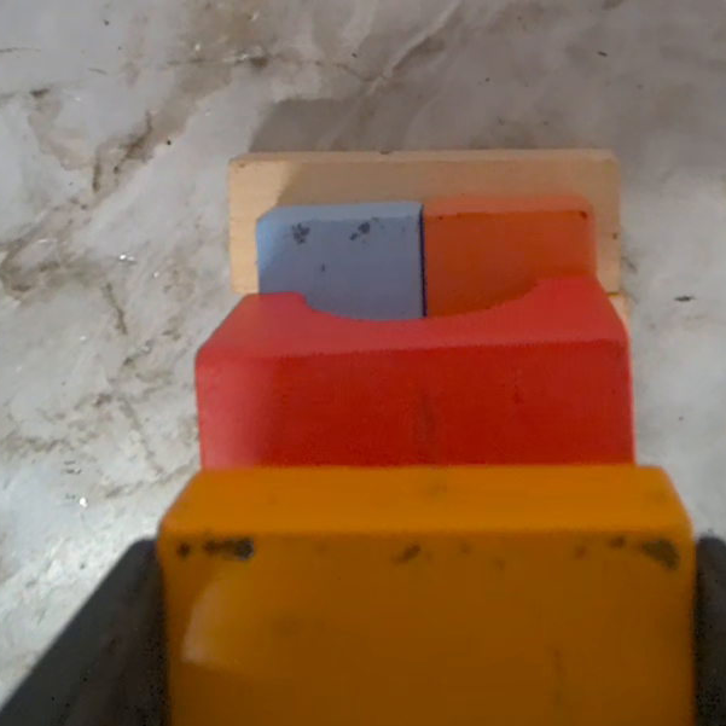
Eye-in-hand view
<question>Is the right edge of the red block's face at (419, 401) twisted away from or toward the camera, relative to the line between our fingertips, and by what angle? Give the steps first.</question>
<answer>Normal (right, down, forward): x=-0.14, y=0.30, z=-0.94
Line between the fingertips: x=1.00, y=0.01, z=-0.07
Result: 4 deg toward</answer>
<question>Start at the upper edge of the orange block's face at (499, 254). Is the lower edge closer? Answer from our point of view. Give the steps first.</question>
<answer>Normal (right, down, forward): x=-0.16, y=0.28, z=-0.95
Result: no</answer>
